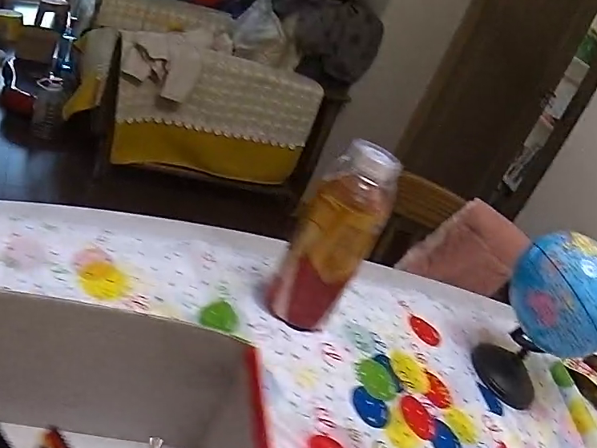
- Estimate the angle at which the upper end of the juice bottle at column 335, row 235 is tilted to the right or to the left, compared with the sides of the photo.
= 27 deg to the right
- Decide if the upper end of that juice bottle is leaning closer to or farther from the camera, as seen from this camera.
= closer to the camera
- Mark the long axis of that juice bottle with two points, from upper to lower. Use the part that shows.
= column 380, row 146 and column 288, row 324
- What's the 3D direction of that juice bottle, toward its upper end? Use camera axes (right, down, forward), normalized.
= (0.42, -0.86, -0.30)
